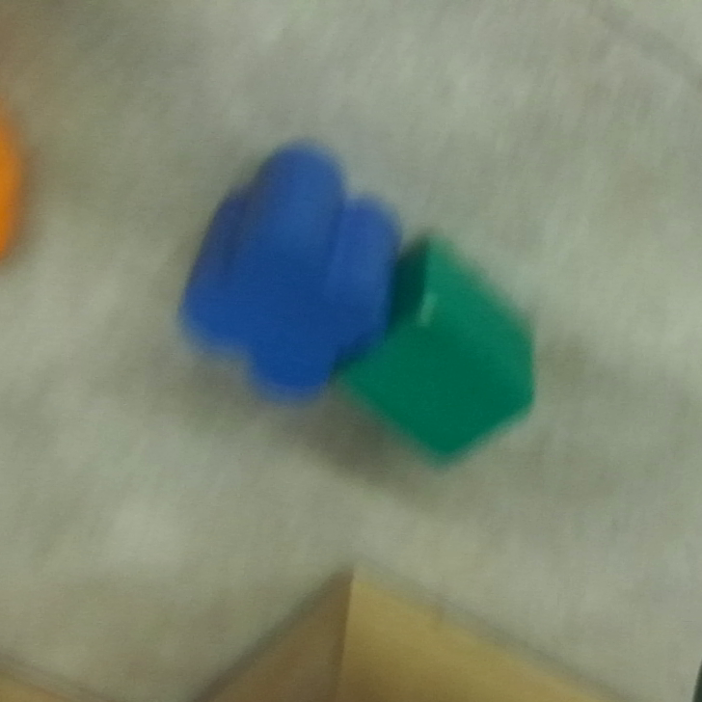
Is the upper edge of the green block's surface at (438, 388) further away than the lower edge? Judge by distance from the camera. no
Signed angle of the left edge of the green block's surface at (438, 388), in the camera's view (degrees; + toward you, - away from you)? -4
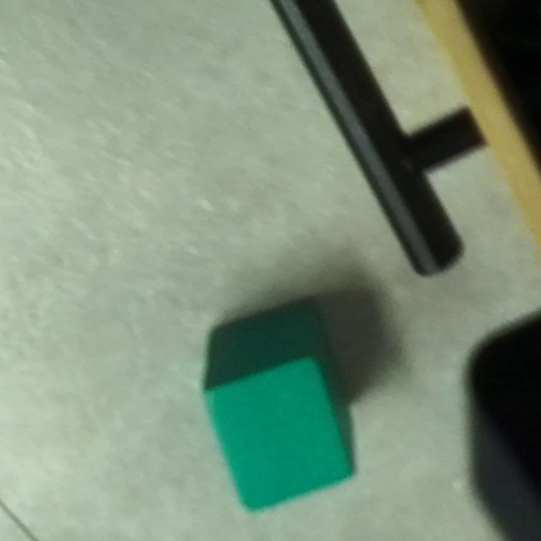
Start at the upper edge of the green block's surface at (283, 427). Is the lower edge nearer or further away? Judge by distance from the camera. further away
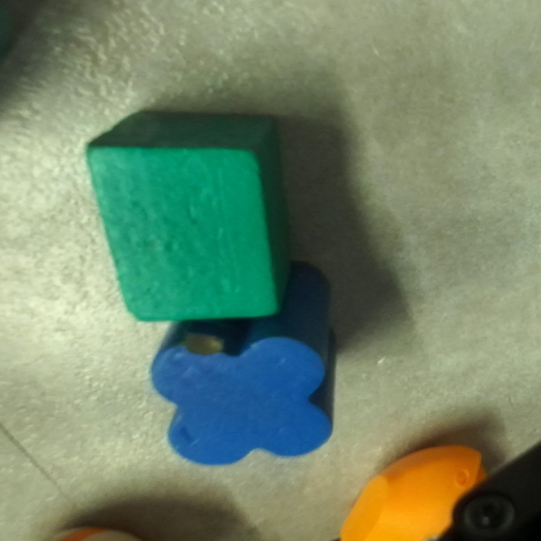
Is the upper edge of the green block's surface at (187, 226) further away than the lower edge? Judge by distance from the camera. no
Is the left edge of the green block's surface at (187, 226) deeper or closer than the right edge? deeper
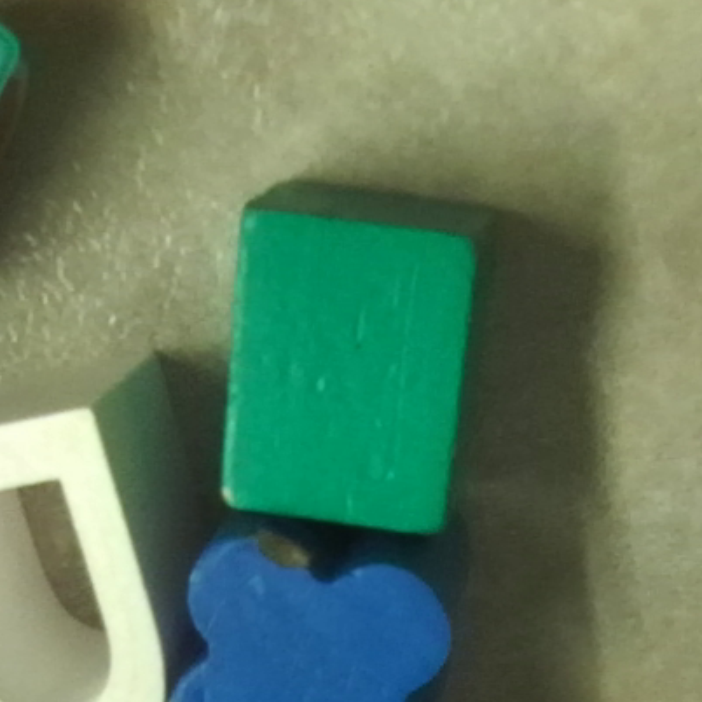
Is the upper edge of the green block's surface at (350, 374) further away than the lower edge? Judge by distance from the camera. no
